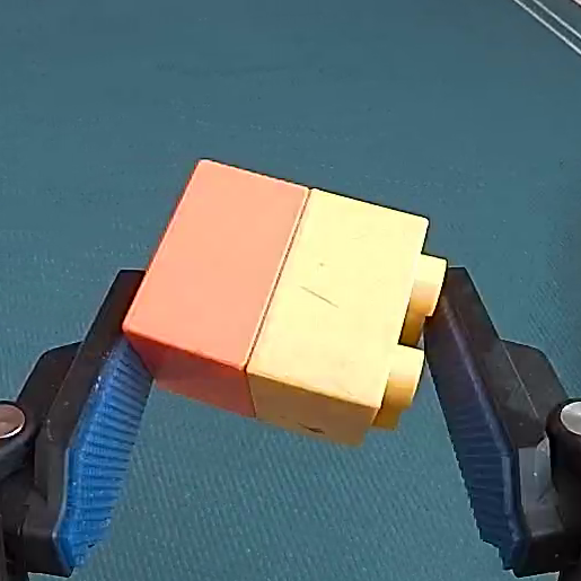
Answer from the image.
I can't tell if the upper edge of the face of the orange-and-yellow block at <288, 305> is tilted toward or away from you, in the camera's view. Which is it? away
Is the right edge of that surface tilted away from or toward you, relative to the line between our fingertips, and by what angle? 1° away
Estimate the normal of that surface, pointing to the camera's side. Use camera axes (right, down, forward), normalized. [0.02, -0.38, -0.93]
